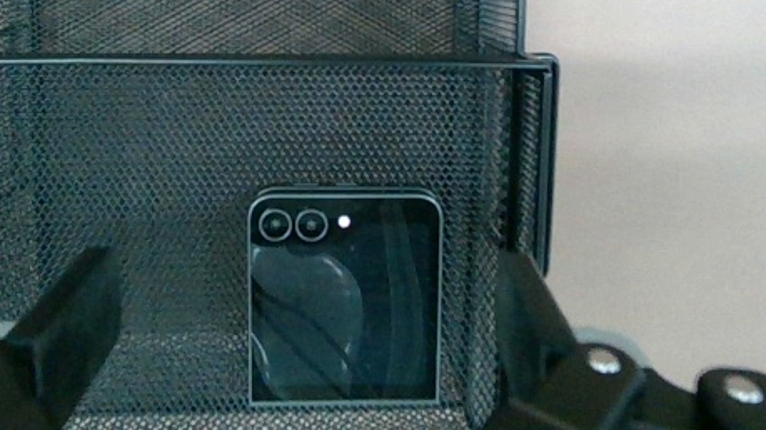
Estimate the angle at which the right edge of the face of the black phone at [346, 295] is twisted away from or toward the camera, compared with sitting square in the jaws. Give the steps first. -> Normal (right, down, forward): [0.07, 0.33, -0.94]
Line between the fingertips: [1.00, -0.02, 0.04]
Result: away from the camera by 1 deg
